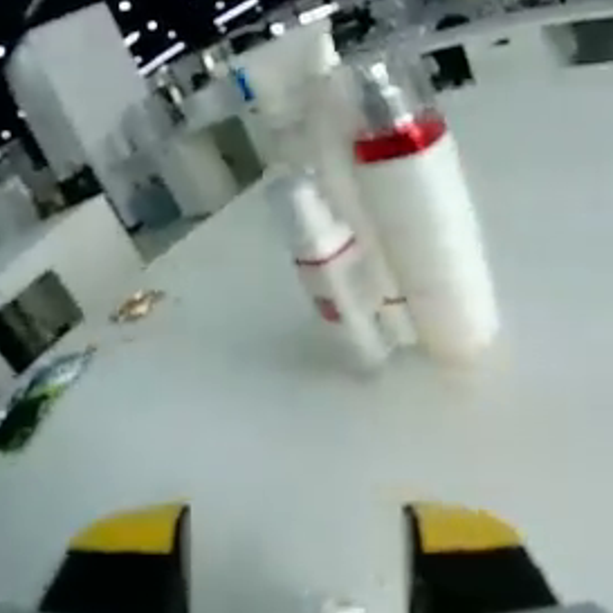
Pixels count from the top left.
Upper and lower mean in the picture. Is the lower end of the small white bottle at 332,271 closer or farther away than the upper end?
Farther away
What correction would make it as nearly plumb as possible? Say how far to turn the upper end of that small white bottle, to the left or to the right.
0°
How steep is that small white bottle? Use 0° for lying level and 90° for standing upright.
82°
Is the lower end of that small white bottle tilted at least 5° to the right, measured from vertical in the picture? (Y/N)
Y
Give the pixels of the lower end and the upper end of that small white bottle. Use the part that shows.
375,368 and 288,174
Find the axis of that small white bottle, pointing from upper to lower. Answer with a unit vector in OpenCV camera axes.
[0.40, 0.85, 0.34]
